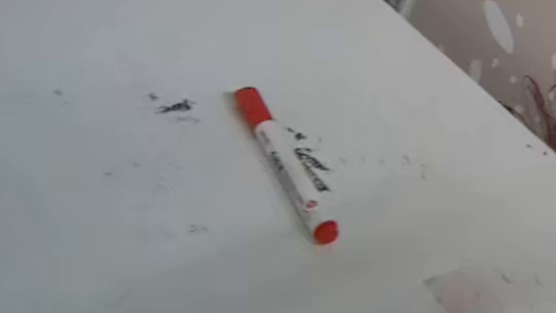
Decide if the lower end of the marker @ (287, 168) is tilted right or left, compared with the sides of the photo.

Right.

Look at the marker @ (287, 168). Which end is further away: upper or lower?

Upper.

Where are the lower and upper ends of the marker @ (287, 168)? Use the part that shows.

(330, 244) and (243, 88)

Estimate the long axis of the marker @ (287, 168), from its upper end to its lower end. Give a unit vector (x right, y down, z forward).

[0.35, 0.66, -0.67]

